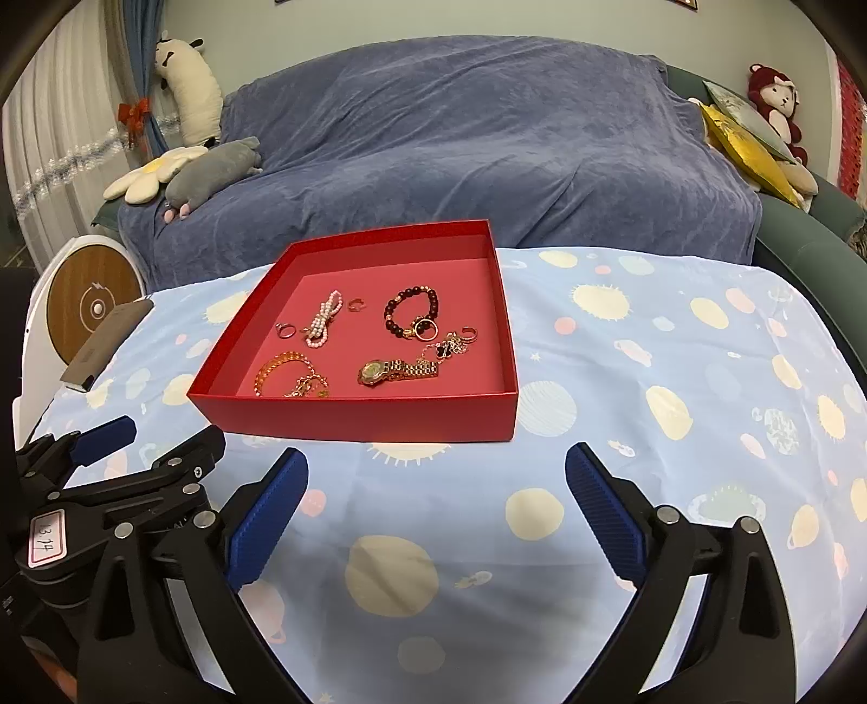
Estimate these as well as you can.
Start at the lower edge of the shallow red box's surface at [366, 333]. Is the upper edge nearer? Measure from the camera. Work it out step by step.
Normal (right, down, forward): x=-0.12, y=-0.70, z=-0.70
Result: no

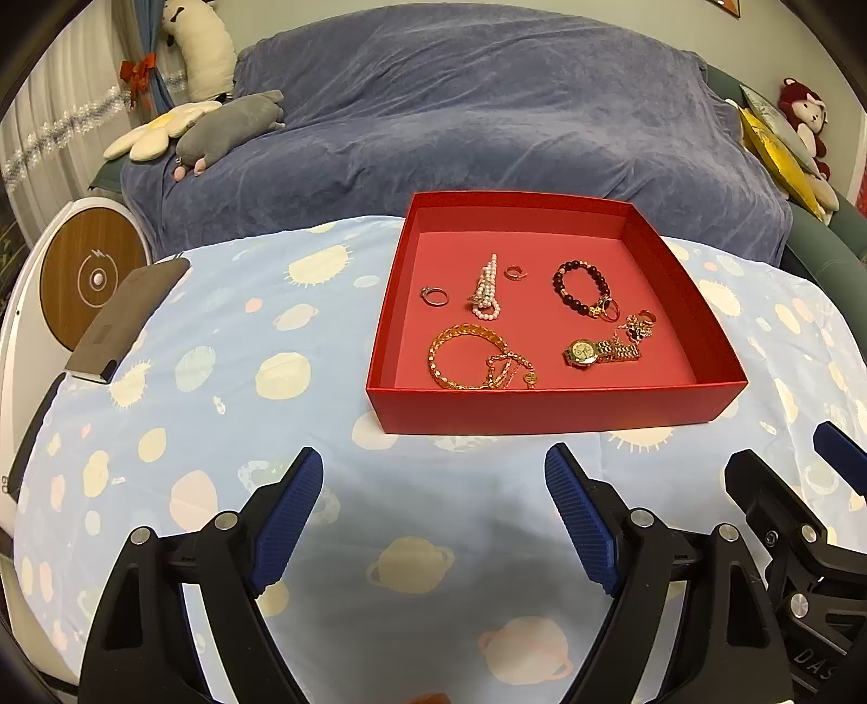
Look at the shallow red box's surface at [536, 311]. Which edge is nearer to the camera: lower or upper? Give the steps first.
Normal (right, down, forward): x=-0.07, y=-0.64, z=-0.77
Result: the lower edge

